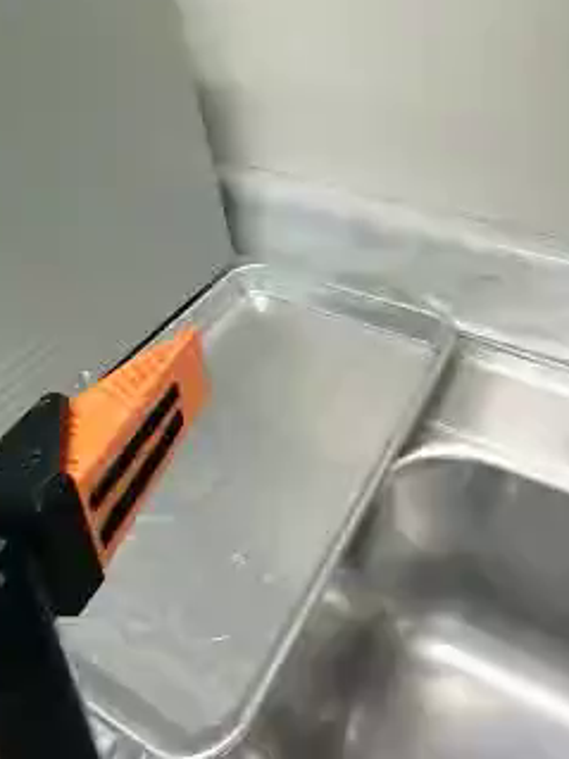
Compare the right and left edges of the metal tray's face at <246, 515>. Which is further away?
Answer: left
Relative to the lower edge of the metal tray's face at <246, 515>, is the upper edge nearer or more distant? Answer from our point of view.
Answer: more distant
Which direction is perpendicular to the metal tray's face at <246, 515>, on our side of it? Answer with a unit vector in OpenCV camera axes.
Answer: (-0.17, -0.66, -0.73)
